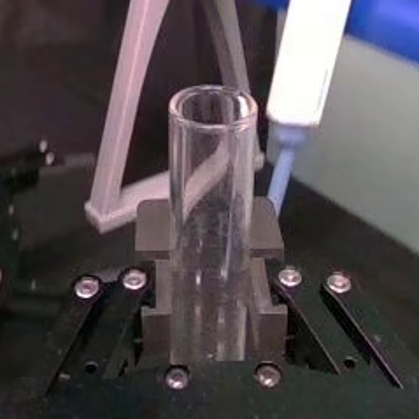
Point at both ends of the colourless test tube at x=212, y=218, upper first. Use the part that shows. x=220, y=86 and x=203, y=365
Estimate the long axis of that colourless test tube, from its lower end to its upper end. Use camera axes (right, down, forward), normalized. x=0.06, y=-0.89, z=-0.44
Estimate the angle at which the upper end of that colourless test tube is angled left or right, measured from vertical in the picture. Right by 3 deg
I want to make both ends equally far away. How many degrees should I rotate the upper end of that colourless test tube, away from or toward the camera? Turn it away from the camera by 28 deg
